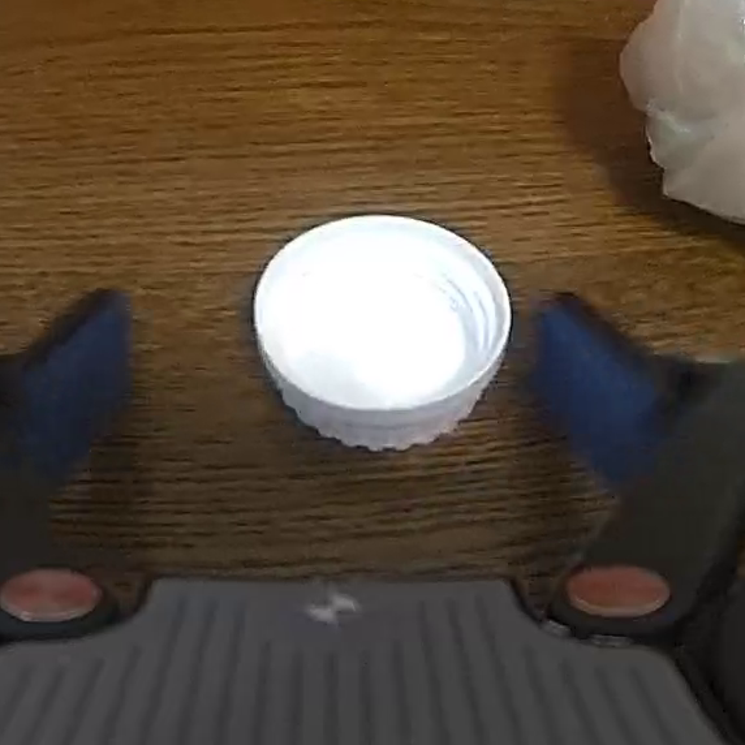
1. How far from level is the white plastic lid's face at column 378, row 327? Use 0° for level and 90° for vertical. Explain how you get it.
Normal (right, down, forward): x=0.01, y=-0.47, z=-0.88
Up: x=0.03, y=-0.57, z=-0.82
Result: 7 deg.
